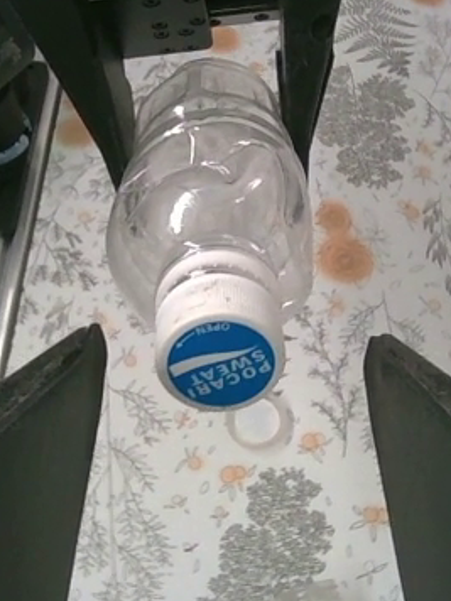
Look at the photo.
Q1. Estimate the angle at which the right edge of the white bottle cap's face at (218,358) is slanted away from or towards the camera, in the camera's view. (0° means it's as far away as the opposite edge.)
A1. Away by 2°.

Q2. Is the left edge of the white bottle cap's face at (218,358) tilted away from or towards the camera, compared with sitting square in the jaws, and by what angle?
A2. Towards by 4°.

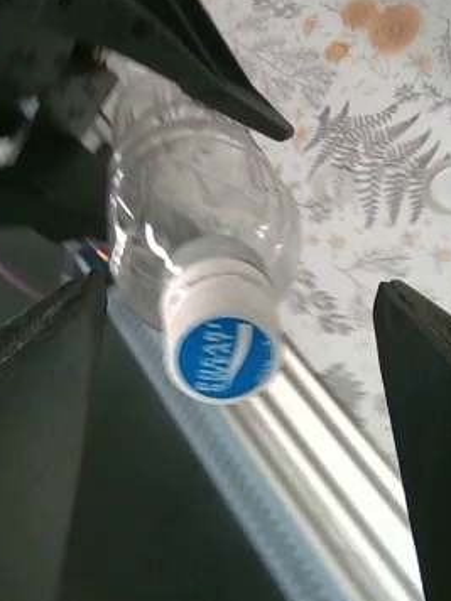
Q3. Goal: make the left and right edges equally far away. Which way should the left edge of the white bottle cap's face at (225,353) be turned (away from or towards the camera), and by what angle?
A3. Turn it towards the camera by 2°.

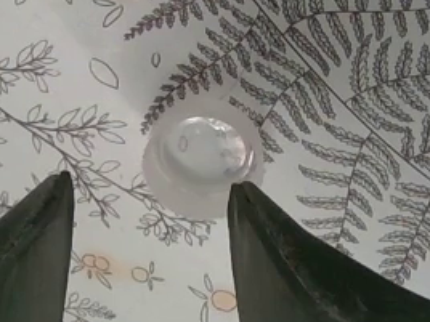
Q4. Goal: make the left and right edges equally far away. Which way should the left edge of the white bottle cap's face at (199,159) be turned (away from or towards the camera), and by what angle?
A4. Turn it towards the camera by 6°.

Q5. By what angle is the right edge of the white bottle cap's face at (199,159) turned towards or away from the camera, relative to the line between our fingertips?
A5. Towards by 9°.

